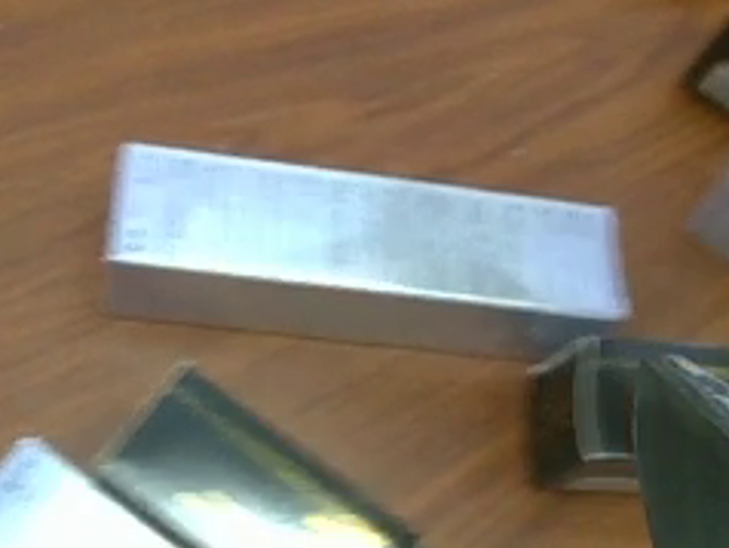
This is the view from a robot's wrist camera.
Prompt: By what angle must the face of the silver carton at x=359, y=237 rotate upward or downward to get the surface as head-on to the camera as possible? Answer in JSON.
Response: {"turn": "down", "degrees": 30}

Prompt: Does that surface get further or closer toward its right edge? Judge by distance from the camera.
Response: further

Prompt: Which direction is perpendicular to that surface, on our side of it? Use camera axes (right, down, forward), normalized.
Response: [0.26, -0.45, -0.85]

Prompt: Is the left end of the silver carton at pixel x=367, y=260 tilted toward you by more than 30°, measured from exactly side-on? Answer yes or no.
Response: no

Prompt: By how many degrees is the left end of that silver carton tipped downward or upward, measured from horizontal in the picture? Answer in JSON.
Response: {"direction": "up", "degrees": 8}

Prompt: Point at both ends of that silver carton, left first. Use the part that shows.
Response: x=108, y=225 and x=628, y=296

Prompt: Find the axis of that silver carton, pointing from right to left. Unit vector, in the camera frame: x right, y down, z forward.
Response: [-0.97, -0.13, -0.22]

